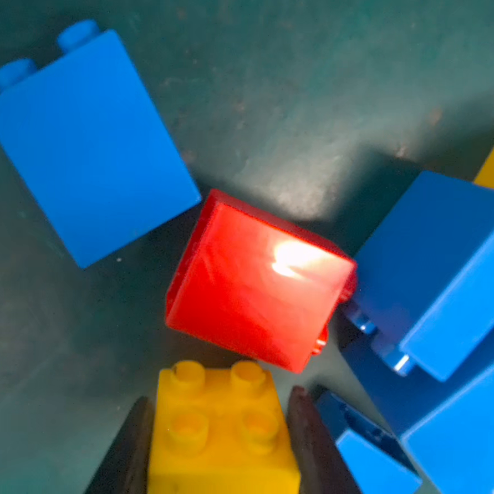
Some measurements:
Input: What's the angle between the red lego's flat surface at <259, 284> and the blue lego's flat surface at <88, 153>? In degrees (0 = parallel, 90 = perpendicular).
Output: 3°
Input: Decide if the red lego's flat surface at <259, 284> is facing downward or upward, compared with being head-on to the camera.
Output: downward
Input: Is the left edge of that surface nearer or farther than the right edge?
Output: nearer
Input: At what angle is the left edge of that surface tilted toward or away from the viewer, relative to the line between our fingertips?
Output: 5° toward the viewer
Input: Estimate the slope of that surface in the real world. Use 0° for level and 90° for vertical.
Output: 2°
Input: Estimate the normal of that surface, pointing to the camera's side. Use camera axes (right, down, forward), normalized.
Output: [0.17, 0.36, -0.92]
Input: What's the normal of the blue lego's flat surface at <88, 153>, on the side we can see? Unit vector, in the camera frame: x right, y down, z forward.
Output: [0.16, 0.40, -0.90]
